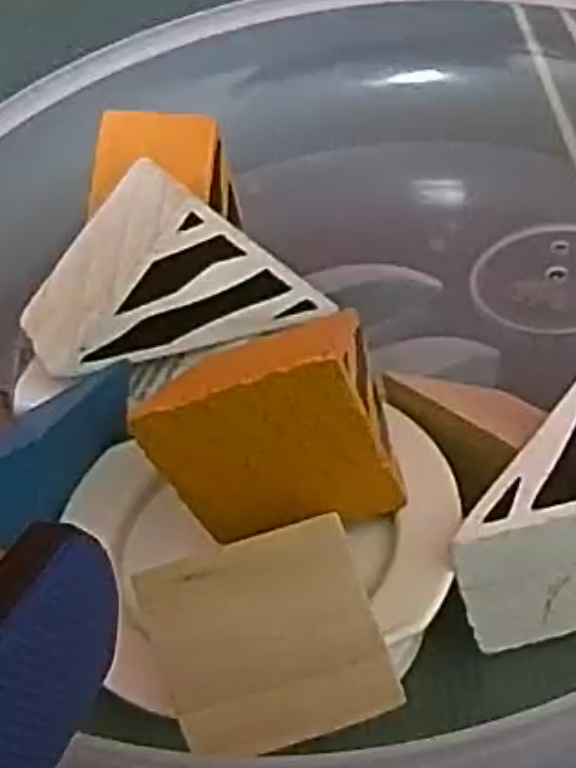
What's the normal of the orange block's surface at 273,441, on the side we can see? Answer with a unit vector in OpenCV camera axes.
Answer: (0.11, 0.73, -0.67)
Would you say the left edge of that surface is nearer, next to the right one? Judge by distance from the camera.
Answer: Yep.
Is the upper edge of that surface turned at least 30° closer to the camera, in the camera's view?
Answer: Yep.
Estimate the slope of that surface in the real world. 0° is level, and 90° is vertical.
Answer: 85°.
